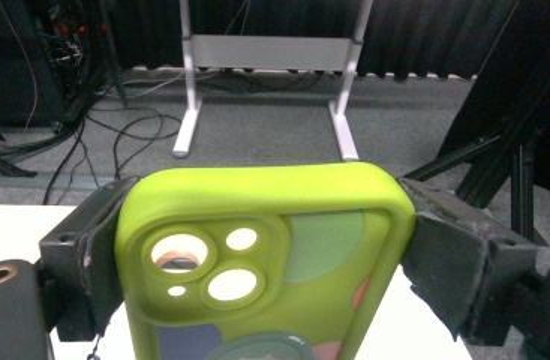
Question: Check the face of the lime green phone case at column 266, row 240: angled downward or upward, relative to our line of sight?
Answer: downward

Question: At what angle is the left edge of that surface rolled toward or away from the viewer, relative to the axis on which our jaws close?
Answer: 8° toward the viewer

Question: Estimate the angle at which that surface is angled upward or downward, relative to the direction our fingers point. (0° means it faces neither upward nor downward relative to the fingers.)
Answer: 10° downward

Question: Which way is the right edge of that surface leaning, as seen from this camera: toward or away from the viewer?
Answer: away from the viewer

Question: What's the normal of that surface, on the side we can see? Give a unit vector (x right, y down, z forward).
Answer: [0.25, 0.47, -0.85]

